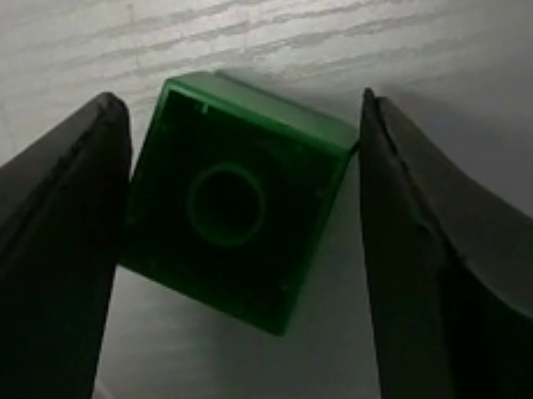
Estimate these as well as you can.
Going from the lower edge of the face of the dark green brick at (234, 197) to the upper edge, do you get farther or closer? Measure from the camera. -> closer
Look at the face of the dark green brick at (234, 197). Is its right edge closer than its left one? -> yes
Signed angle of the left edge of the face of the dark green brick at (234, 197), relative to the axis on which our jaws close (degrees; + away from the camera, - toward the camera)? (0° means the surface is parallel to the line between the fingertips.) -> 6
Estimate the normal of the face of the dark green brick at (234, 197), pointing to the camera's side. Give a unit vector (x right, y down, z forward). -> x=-0.13, y=0.14, z=-0.98
